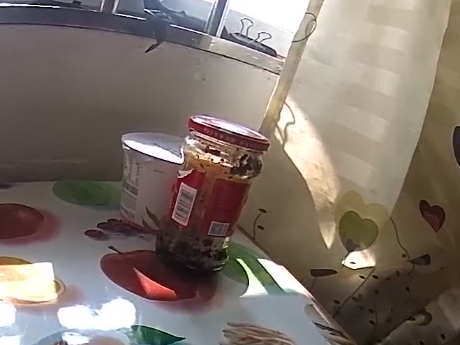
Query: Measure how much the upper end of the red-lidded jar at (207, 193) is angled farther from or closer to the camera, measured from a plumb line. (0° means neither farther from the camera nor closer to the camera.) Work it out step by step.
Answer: Ends: upper (232, 122); lower (182, 266)
Axis, lower to upper (right, down, forward): [0.34, -0.91, -0.23]
Up: [0.32, -0.92, -0.23]
Result: 0 degrees.
